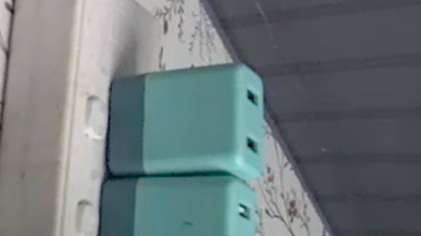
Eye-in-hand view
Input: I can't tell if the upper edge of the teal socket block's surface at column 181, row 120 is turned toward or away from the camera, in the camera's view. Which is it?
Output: Away from the camera.
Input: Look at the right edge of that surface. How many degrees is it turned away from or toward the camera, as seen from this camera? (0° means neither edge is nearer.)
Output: Toward the camera by 20 degrees.
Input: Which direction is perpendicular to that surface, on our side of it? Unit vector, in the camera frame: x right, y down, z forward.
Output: [-0.32, -0.23, -0.92]
